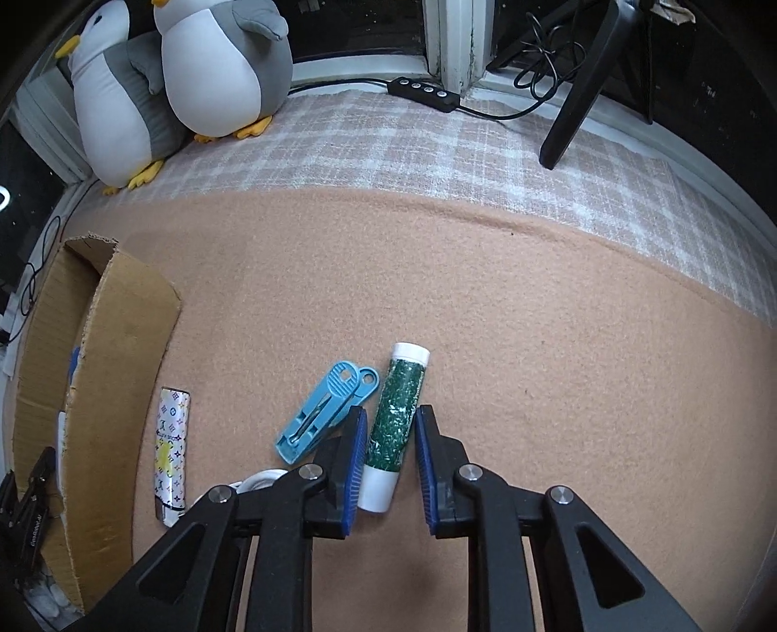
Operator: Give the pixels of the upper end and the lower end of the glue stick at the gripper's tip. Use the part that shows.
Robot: [411, 343] and [370, 511]
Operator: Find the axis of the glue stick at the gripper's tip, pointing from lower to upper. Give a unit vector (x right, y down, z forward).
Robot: [0.24, -0.91, 0.34]
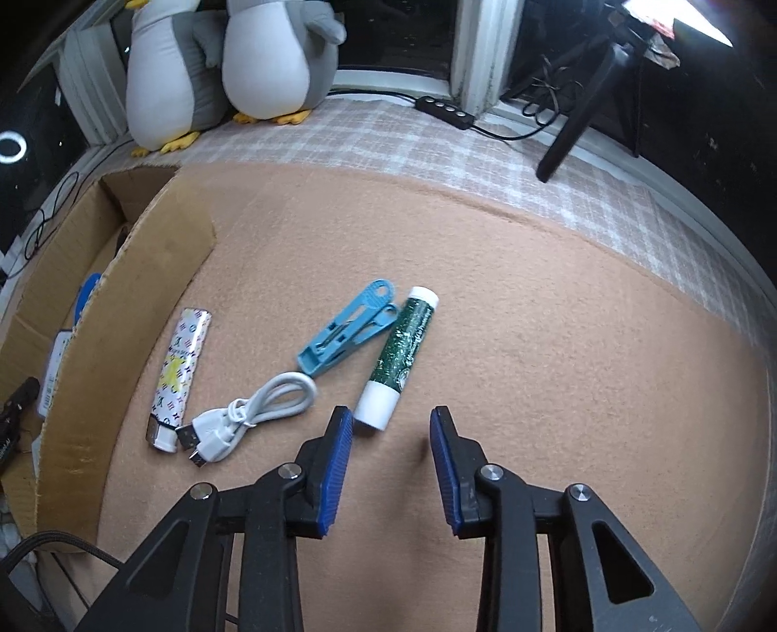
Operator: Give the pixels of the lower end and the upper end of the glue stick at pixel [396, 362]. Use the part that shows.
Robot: [363, 435] and [428, 289]
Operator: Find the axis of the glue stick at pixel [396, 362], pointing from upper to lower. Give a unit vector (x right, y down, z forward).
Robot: [-0.40, 0.82, -0.41]
